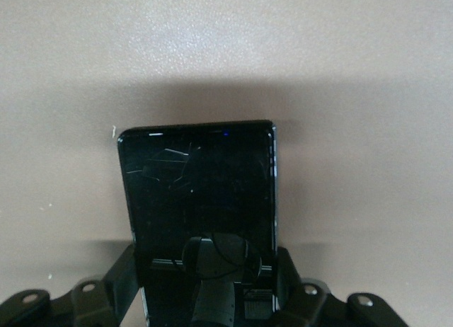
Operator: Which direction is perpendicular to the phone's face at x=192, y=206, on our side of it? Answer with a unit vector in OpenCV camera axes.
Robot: x=-0.08, y=0.23, z=-0.97
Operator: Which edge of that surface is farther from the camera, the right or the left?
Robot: The left edge
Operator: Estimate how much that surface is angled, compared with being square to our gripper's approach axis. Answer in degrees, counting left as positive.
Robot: 5
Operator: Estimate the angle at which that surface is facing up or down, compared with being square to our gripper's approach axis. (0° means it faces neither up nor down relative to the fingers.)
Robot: 6 deg down
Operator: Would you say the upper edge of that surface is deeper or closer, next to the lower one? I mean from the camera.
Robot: Closer
